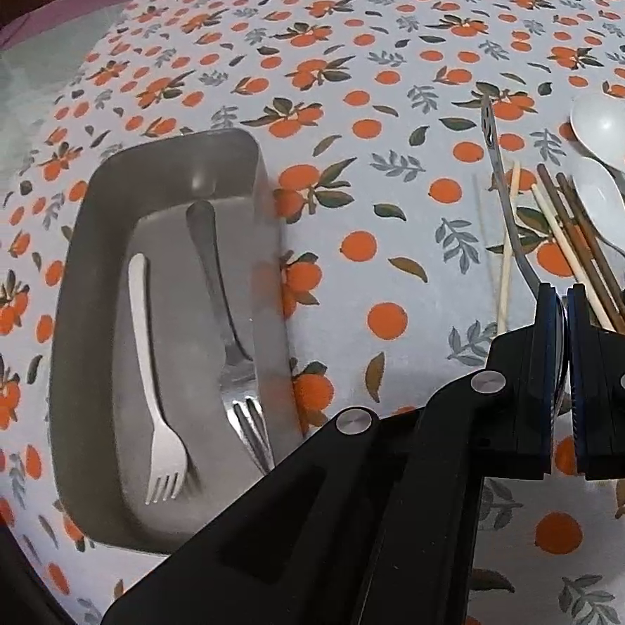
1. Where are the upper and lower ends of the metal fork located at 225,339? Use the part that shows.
203,200 and 271,472
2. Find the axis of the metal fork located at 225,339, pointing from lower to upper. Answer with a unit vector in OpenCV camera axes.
[-0.30, -0.81, 0.51]
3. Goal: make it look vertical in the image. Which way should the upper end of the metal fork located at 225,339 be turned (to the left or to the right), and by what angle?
turn it right by 14°
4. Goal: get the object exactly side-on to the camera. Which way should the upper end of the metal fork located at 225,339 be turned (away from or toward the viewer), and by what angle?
turn it toward the viewer by 33°
